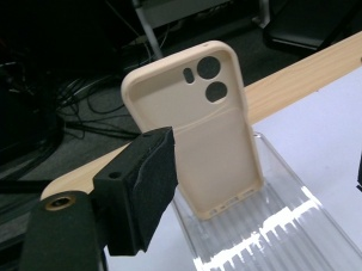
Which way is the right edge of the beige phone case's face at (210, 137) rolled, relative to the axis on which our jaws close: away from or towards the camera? away
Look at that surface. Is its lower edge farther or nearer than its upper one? farther
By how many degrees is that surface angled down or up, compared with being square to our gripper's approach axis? 22 deg down
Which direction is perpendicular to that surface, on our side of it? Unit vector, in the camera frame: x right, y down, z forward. (0.24, 0.57, -0.79)
